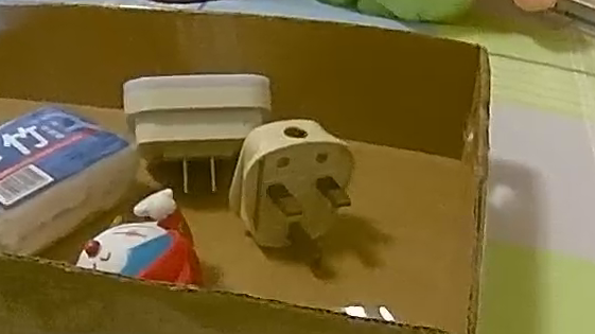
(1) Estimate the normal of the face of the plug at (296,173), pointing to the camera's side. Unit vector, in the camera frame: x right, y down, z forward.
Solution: (0.41, 0.50, -0.77)
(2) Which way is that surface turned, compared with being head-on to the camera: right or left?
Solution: right
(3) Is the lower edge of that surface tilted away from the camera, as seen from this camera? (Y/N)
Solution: Y
